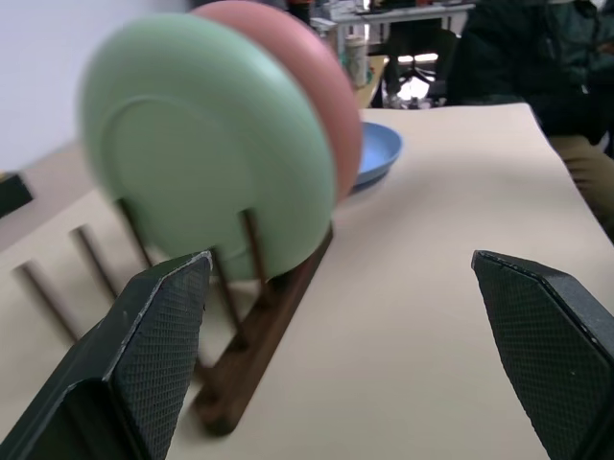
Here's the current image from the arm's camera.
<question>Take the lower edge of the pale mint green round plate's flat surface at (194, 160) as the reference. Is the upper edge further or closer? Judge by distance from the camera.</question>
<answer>Closer</answer>
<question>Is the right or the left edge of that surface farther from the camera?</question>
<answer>The left edge</answer>
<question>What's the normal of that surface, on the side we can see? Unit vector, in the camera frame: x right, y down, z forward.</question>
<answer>(-0.35, 0.55, -0.76)</answer>
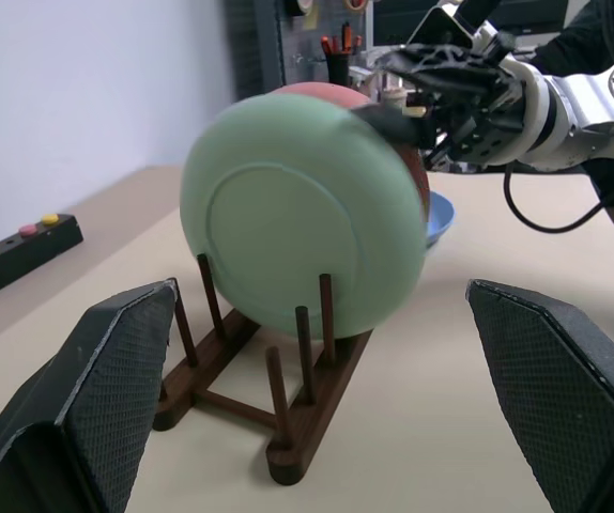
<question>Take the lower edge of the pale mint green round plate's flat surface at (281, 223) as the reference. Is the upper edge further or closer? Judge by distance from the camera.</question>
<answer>Closer</answer>
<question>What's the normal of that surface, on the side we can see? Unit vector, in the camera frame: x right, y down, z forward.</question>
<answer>(-0.40, 0.48, -0.78)</answer>
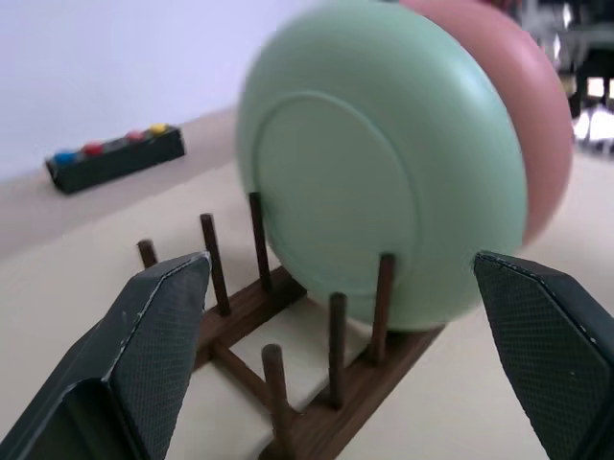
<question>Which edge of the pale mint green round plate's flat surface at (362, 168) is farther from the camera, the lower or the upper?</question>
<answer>The lower edge</answer>
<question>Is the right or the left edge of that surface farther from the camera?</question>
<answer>The left edge</answer>
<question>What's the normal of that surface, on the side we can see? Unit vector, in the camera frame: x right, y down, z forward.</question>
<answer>(-0.69, 0.41, -0.59)</answer>
